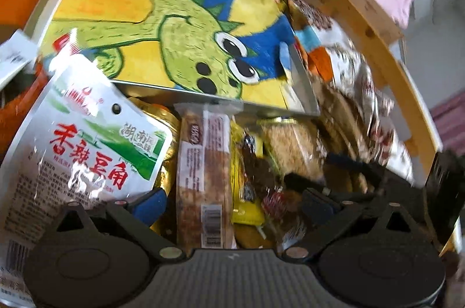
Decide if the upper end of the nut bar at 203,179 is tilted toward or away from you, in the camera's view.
Away
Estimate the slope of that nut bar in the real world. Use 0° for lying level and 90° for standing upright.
0 degrees
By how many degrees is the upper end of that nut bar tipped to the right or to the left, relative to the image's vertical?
Right by 1 degree
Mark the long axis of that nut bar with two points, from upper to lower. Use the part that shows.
206,108 and 203,250
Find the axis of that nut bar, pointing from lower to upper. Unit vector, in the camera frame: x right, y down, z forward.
x=-0.01, y=-0.94, z=0.33
